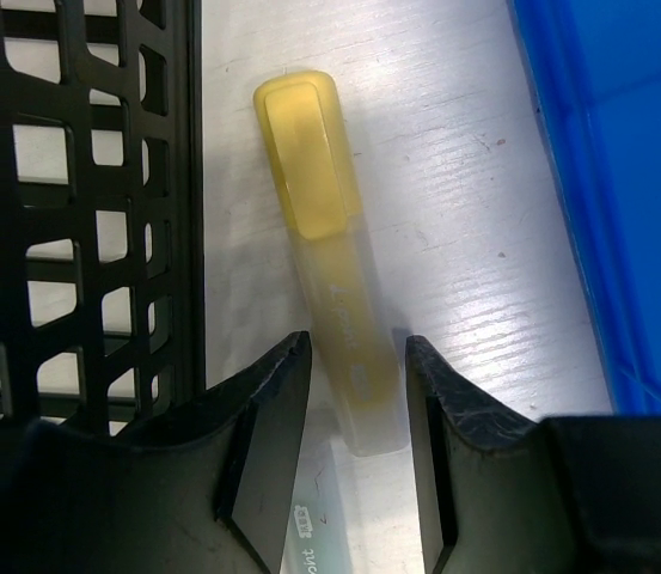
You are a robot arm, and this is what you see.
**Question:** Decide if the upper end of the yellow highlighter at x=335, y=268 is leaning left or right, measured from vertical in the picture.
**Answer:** Left

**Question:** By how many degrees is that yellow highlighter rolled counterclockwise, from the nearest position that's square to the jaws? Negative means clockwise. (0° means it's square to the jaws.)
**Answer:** 14

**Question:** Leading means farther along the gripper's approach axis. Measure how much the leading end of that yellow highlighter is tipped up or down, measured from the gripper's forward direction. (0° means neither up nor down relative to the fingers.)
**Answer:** 57° up

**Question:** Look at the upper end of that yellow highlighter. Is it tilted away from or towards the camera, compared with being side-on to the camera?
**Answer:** Towards

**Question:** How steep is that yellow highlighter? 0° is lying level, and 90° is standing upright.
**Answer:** 4°

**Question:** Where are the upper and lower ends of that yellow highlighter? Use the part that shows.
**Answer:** x=289, y=74 and x=379, y=454

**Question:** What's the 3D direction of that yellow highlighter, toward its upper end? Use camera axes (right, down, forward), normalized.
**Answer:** x=-0.23, y=-0.94, z=-0.26

